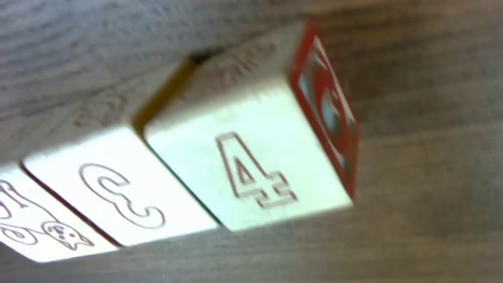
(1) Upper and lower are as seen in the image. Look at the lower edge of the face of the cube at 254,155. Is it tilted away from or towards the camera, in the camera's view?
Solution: Away from the camera.
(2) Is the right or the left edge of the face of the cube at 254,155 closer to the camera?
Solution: The right edge.
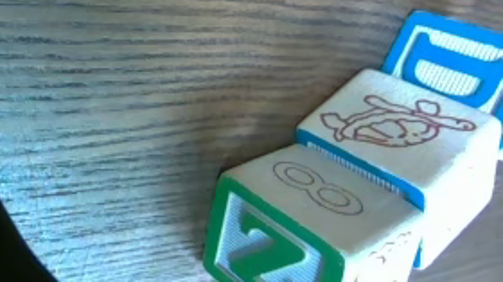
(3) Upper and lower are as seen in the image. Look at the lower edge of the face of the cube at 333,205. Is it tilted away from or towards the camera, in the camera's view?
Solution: Towards the camera.
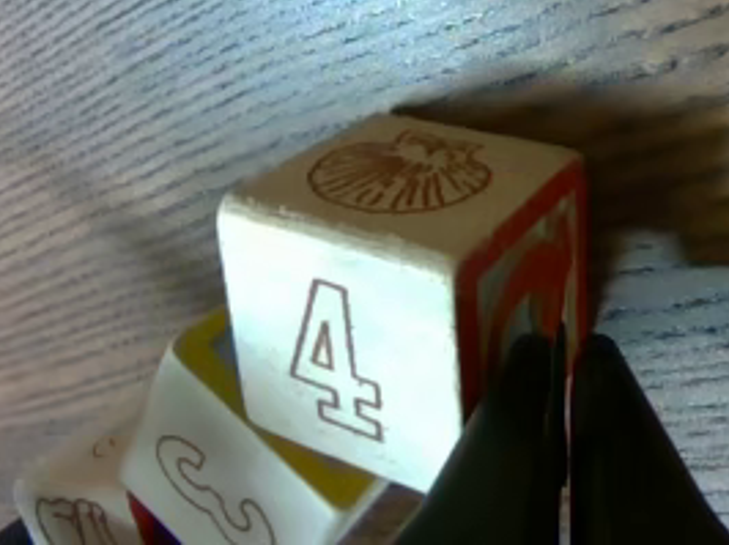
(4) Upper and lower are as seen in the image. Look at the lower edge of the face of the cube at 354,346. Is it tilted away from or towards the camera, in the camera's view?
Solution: Away from the camera.
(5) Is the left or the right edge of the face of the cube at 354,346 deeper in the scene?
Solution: The left edge.
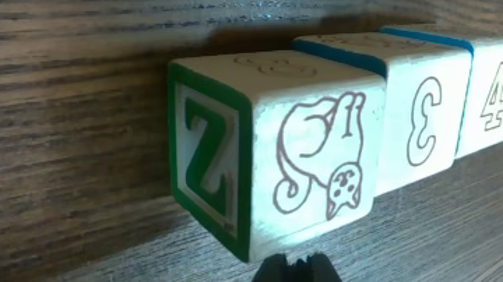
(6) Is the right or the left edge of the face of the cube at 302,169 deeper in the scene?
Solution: The right edge.
